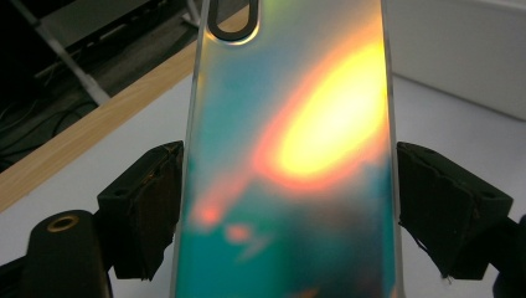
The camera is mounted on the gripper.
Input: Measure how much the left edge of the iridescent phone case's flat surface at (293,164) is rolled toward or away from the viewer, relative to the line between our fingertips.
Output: 3 degrees away.
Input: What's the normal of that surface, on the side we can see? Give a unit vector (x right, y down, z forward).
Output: x=-0.06, y=-0.17, z=-0.98
